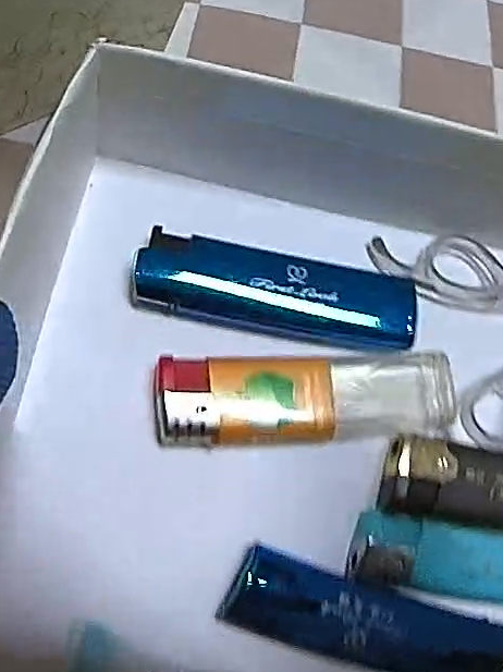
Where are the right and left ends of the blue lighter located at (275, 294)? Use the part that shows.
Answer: (417, 320) and (134, 262)
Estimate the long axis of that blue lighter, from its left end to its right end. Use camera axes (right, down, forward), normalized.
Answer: x=0.97, y=0.20, z=0.15
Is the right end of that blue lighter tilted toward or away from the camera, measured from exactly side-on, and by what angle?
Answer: 10° away
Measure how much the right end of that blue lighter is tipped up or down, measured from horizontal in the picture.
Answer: 12° down
